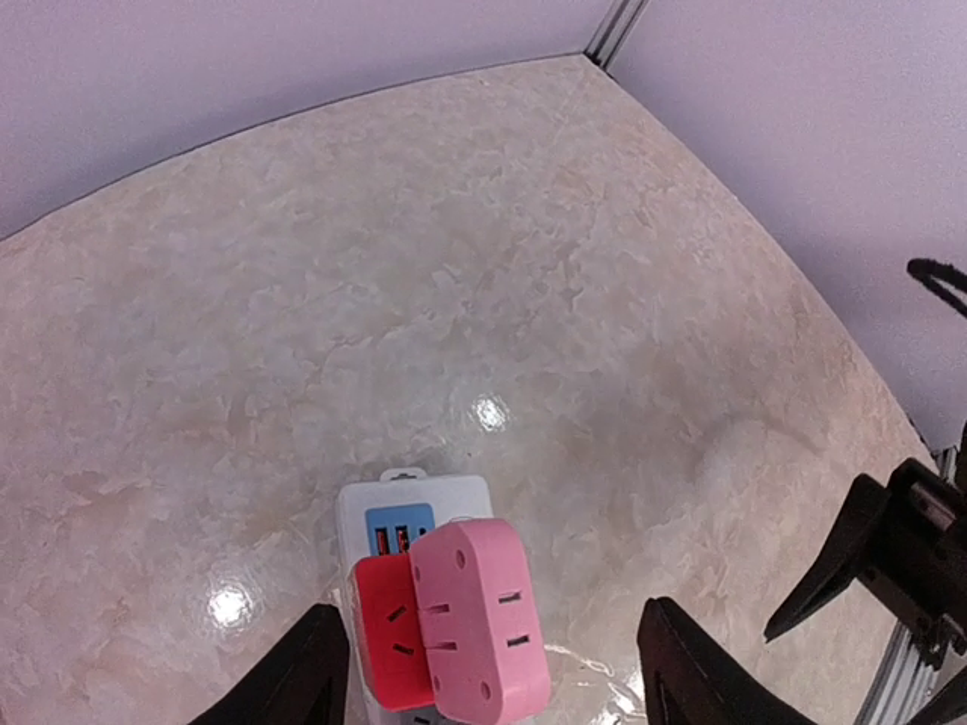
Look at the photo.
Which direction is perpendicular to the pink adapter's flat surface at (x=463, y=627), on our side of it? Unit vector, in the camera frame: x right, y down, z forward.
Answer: x=-0.82, y=-0.08, z=-0.57
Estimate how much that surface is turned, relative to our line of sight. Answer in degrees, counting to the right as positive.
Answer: -59
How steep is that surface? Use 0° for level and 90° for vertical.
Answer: 75°
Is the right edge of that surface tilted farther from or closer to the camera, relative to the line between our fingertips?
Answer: Closer to the camera
